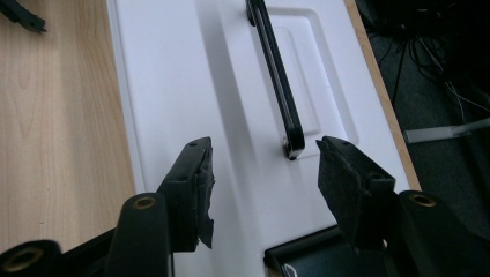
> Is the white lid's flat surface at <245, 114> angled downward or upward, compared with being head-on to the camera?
Upward.
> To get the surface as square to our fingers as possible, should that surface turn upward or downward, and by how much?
Turn it downward by 32°.
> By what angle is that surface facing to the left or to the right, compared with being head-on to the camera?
To the right by 18°.
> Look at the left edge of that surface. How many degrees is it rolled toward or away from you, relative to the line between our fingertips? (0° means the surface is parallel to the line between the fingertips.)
Toward me by 17°.
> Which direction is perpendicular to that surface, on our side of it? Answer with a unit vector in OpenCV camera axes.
(0.30, -0.25, -0.92)
